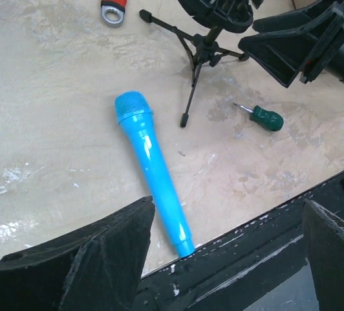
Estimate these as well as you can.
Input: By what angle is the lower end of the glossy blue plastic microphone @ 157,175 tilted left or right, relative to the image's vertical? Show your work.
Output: Ends: lower 188,255; upper 125,93
Result: right by 21°
